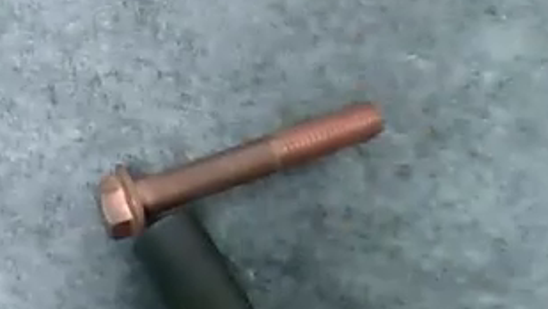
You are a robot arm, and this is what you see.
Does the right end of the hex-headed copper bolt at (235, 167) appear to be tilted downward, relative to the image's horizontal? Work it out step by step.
Ends: right (381, 117); left (100, 213)
Result: No.
